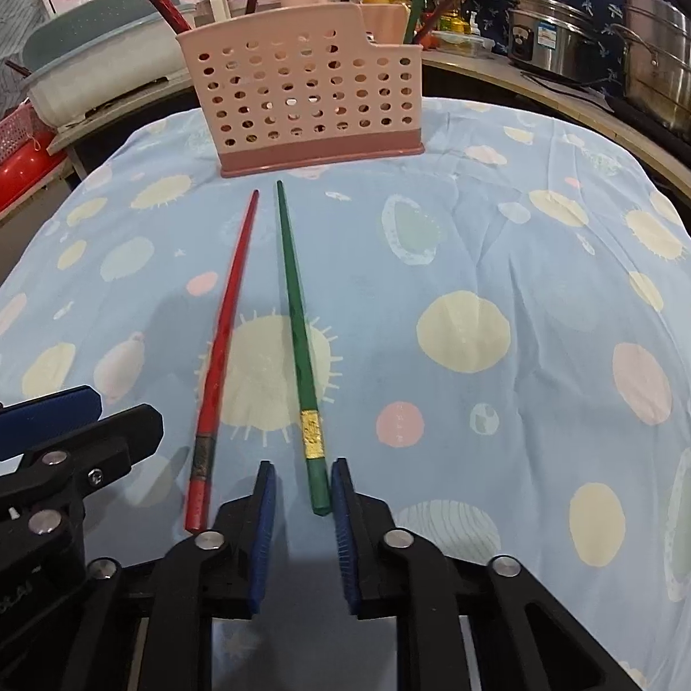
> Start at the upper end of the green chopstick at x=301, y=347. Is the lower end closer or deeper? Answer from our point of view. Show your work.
Ends: lower x=322, y=516; upper x=280, y=180
Axis, upper to lower (right, down, forward): [0.17, 0.78, -0.60]
Result: closer
